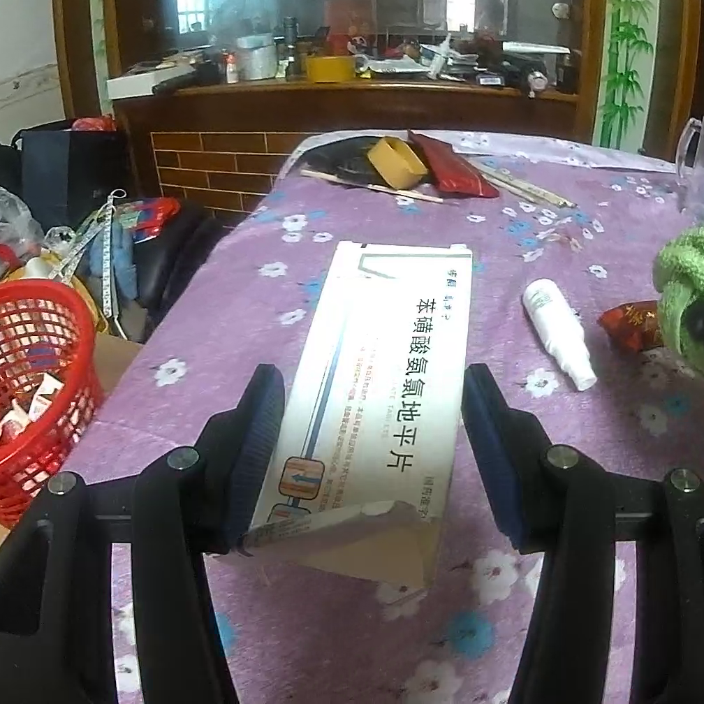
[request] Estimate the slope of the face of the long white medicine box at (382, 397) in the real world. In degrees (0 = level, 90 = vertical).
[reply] 16°
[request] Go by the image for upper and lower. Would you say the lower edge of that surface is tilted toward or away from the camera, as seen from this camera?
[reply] Toward the camera
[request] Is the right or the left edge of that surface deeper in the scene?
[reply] The left edge
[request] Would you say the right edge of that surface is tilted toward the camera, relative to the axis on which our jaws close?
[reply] Yes
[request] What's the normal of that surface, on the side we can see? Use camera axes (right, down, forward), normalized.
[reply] [-0.19, -0.54, -0.82]
